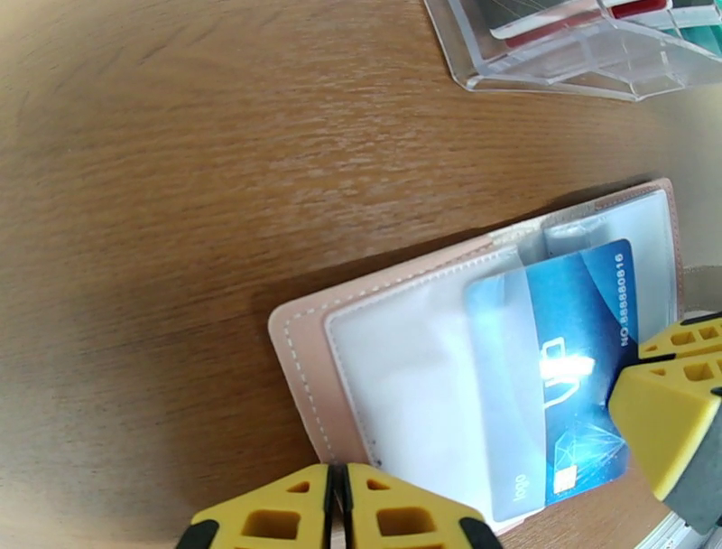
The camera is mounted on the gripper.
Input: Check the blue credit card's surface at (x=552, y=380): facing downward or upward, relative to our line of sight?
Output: down
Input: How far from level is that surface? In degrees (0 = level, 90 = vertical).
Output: 20 deg
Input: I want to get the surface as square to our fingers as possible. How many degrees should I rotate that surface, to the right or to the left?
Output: turn it 11 deg right
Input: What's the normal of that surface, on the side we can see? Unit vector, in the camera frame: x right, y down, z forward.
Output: (-0.12, 0.09, -0.99)
